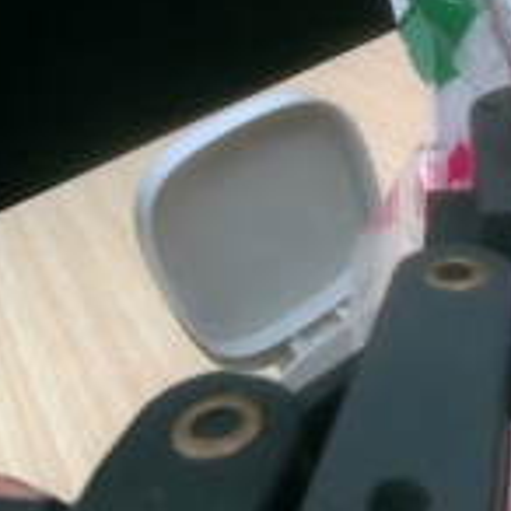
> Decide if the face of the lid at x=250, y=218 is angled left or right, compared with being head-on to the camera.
right
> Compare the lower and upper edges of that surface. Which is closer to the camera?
upper
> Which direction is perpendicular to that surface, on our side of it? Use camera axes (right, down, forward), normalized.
[0.49, 0.44, -0.75]
